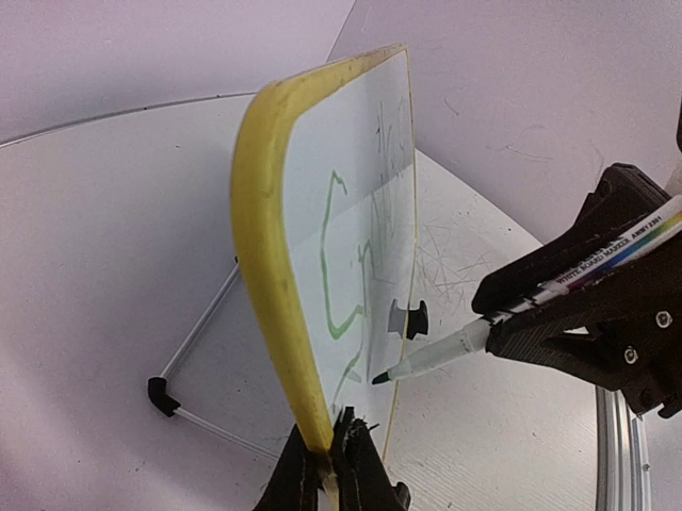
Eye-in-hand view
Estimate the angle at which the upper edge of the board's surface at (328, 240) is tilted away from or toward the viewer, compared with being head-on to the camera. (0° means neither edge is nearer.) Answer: toward by 1°
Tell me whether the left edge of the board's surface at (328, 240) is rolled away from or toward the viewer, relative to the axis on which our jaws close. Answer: toward
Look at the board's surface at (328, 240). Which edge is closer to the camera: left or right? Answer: left
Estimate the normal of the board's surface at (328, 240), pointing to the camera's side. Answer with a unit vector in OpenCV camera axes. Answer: x=0.96, y=0.02, z=-0.26
